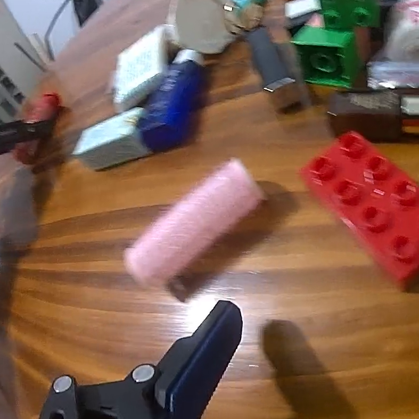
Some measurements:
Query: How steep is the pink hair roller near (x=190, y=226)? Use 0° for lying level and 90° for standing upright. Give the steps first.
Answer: Ends: right (x=250, y=175); left (x=135, y=280)
Axis, left to right (right, down, forward): x=0.76, y=-0.64, z=-0.10
Up: x=-0.50, y=-0.46, z=-0.74
Result: 1°.
